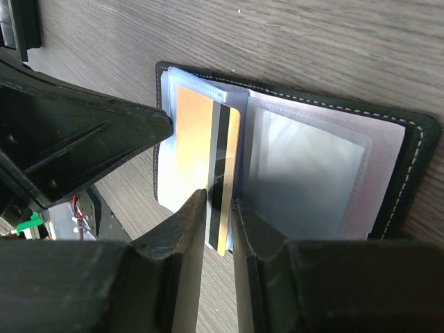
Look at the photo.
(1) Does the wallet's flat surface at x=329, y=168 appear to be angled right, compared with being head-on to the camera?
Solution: nope
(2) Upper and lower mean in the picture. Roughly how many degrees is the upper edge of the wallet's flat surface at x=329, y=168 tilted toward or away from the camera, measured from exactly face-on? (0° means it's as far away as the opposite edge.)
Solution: toward by 16 degrees
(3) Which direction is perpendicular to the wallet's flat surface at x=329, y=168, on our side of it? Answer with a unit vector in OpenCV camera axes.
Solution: [-0.71, 0.24, -0.66]
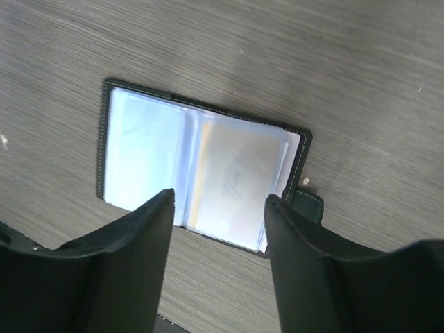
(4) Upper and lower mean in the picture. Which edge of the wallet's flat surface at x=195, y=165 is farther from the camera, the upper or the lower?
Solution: lower
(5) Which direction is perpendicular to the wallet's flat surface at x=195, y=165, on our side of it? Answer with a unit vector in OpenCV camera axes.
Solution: [-0.29, 0.30, -0.91]
